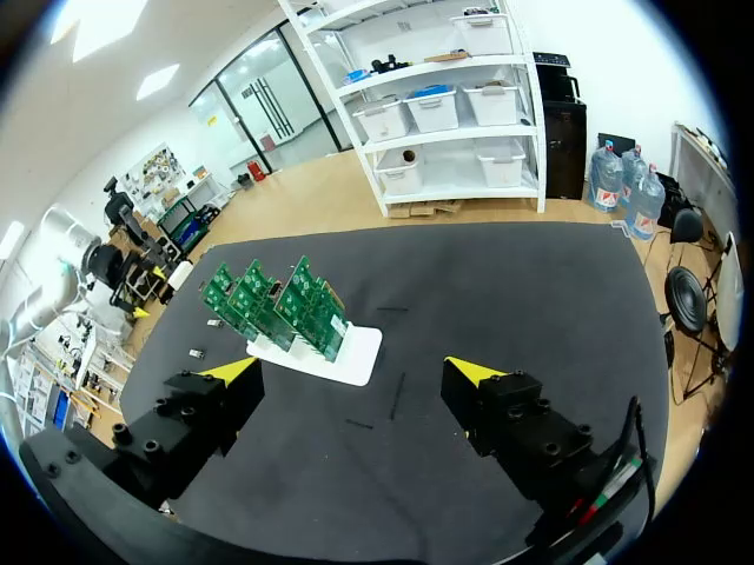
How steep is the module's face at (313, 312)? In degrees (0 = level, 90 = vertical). 89 degrees.
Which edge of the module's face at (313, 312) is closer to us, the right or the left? Left.
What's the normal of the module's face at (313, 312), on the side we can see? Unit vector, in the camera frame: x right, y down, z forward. [0.91, 0.01, -0.42]
